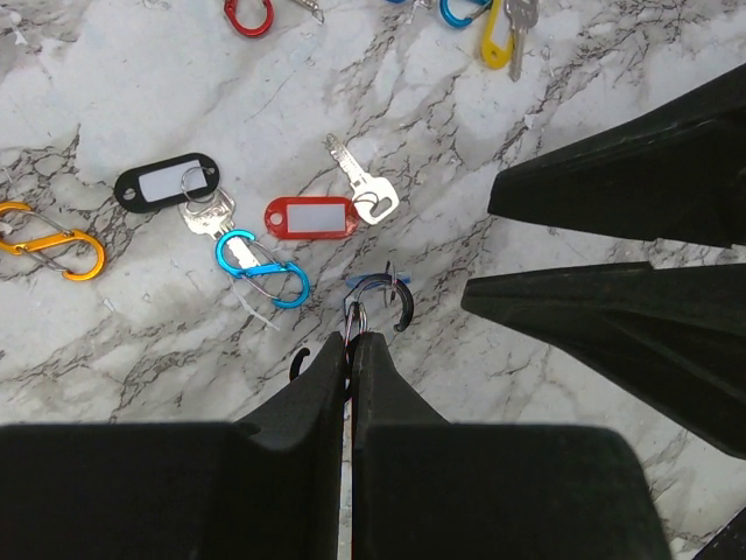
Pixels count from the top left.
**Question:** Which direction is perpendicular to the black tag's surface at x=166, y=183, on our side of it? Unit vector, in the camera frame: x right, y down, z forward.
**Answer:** [0.20, -0.07, -0.98]

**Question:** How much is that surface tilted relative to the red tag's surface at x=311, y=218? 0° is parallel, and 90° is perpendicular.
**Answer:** 5 degrees

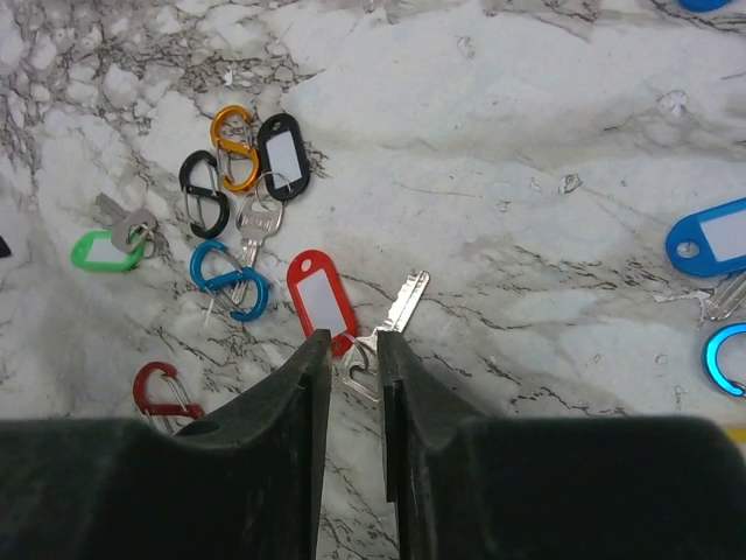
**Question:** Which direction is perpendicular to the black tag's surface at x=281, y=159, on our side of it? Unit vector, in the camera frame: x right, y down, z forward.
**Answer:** [-0.35, -0.28, -0.89]

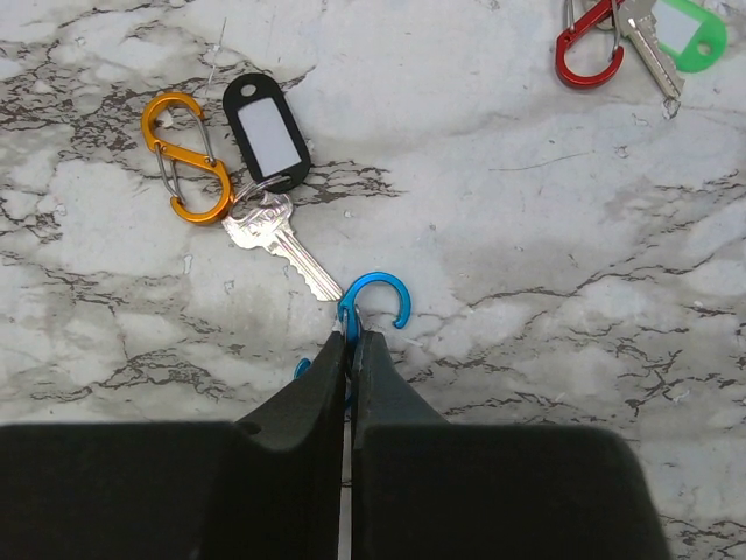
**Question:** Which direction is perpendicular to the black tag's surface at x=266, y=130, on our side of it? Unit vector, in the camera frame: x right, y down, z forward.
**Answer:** [-0.04, -0.22, -0.98]

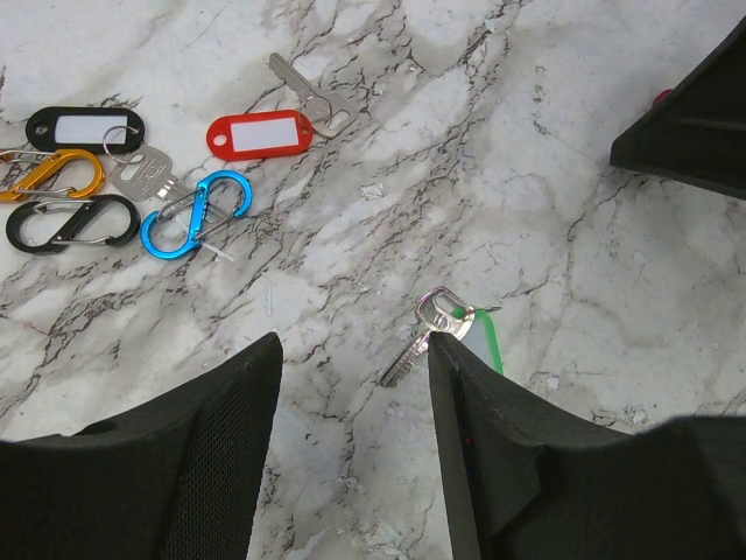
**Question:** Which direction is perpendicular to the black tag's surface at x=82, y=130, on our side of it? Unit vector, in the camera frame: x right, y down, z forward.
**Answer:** [0.11, -0.24, -0.97]

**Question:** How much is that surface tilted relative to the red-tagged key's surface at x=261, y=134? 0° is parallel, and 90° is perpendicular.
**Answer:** 3 degrees

